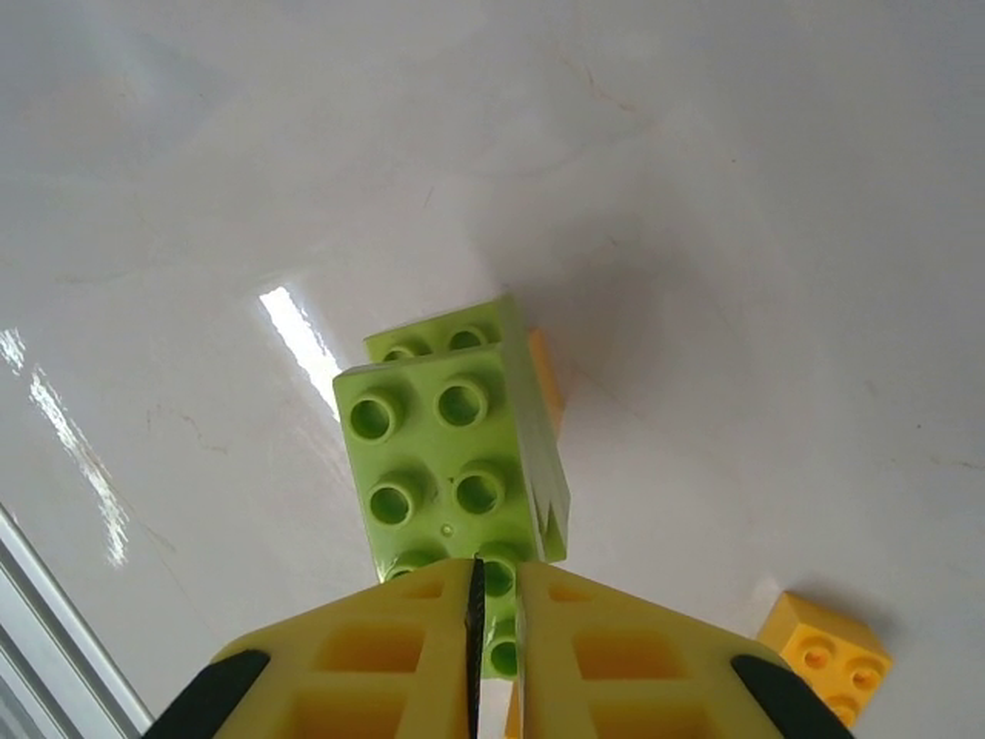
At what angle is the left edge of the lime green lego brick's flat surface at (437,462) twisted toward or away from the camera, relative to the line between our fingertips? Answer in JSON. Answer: {"direction": "away", "degrees": 8}
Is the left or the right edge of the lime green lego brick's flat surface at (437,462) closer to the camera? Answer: the right edge
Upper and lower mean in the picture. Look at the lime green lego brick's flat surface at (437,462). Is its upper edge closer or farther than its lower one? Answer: closer
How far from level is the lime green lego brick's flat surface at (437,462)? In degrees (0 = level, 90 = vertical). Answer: 7°
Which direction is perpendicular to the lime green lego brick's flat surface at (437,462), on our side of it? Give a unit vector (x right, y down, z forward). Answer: (-0.14, 0.08, -0.99)
